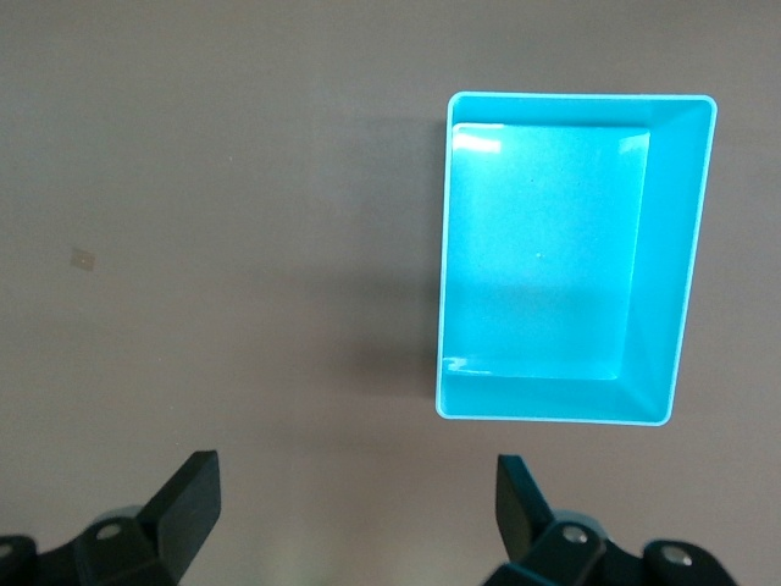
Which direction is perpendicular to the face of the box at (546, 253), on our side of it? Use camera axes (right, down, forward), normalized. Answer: x=-0.06, y=0.18, z=-0.98
